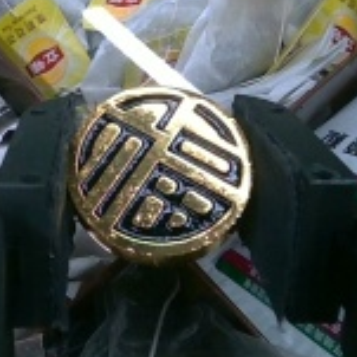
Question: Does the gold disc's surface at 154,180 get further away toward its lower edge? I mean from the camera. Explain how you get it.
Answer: Normal (right, down, forward): (0.03, -0.34, -0.94)
Result: No.

